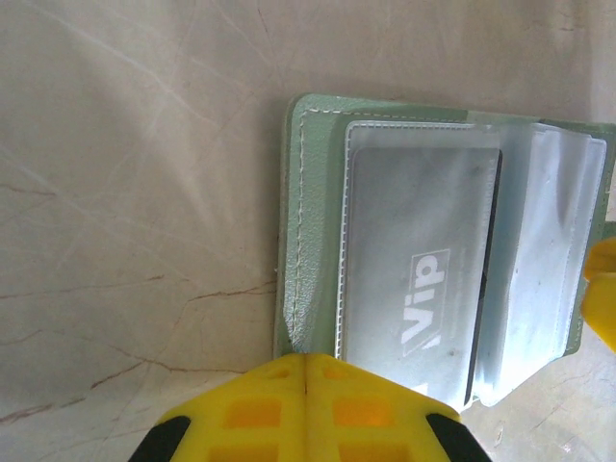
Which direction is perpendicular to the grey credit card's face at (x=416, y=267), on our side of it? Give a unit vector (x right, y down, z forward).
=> x=0.53, y=0.17, z=-0.83
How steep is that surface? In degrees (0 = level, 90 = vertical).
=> 1 degree
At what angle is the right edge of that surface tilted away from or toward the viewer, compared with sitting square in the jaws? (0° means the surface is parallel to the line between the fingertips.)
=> 31 degrees away from the viewer
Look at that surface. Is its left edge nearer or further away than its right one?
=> nearer
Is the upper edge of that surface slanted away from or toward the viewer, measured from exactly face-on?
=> toward the viewer
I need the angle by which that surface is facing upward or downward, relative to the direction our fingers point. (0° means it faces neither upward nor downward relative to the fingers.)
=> 14 degrees upward
